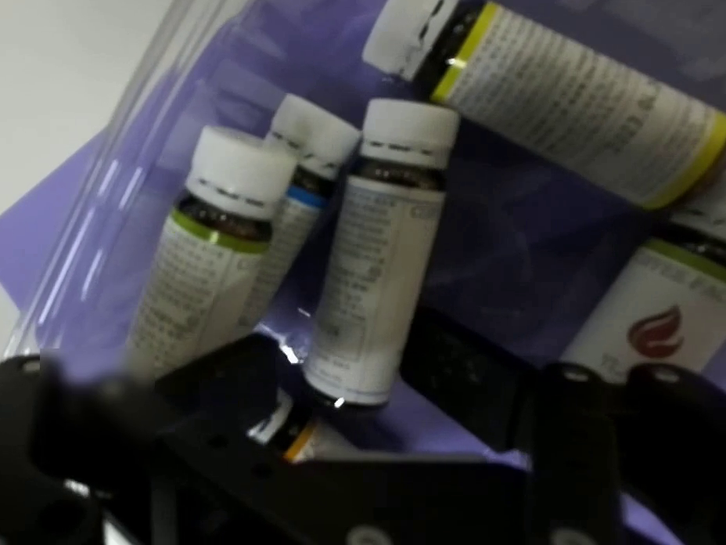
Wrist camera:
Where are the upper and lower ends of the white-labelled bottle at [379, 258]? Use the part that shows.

[419, 103] and [340, 407]

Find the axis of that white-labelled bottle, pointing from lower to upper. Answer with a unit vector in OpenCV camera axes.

[0.23, -0.94, -0.25]

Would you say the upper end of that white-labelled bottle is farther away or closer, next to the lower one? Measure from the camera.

closer

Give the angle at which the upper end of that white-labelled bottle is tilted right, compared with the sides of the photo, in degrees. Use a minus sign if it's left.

15

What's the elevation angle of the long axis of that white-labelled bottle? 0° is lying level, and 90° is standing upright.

3°

